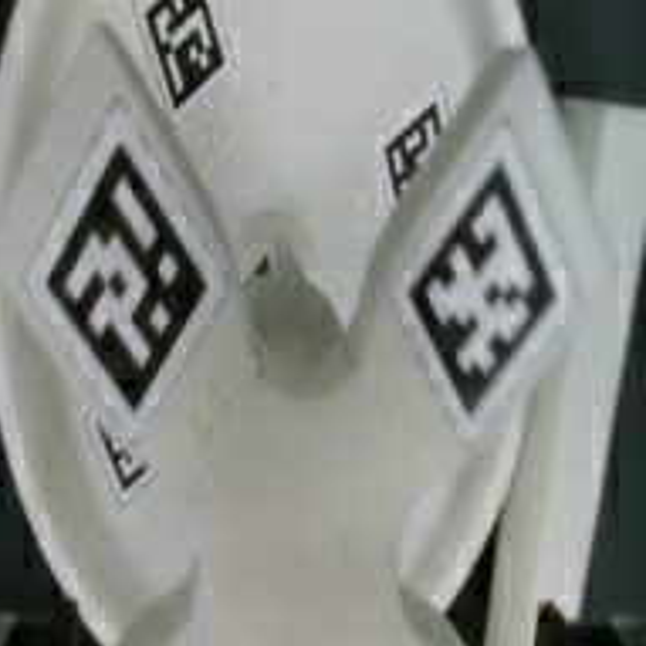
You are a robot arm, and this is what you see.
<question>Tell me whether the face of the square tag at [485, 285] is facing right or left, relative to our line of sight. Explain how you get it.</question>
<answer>Normal (right, down, forward): [0.14, 0.29, -0.95]
Result: right</answer>
